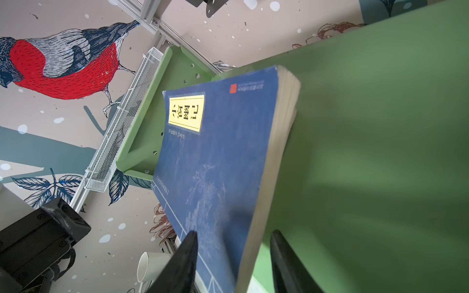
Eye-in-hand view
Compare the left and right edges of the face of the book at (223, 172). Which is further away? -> Left
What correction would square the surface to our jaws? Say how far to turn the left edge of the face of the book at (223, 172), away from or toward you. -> Turn it 53° toward me
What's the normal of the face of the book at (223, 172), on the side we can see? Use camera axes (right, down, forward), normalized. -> (-0.79, -0.13, -0.60)
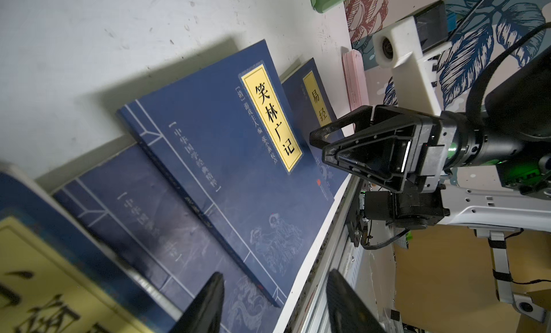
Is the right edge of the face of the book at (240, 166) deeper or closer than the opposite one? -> Deeper
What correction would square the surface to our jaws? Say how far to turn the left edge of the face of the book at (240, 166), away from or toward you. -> Turn it 48° away from me
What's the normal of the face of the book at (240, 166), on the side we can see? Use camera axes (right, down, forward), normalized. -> (0.76, -0.06, -0.65)
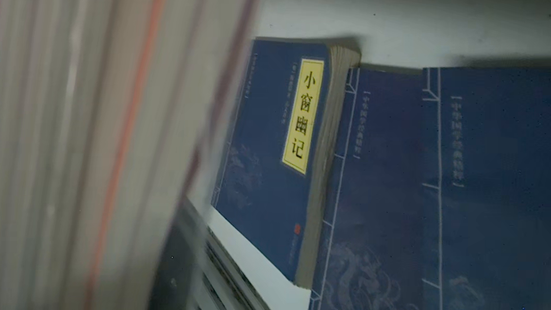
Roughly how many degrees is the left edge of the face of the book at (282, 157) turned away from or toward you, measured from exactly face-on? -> 51° away
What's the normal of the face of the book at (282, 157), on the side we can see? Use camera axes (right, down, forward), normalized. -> (-0.77, -0.17, -0.62)
